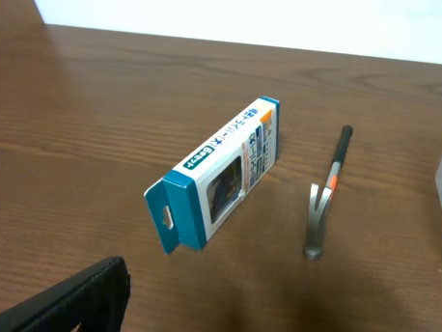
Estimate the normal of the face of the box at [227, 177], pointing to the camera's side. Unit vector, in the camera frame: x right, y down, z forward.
[0.79, 0.37, -0.49]
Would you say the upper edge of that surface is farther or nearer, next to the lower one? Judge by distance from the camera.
Nearer
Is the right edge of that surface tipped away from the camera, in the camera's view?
Yes
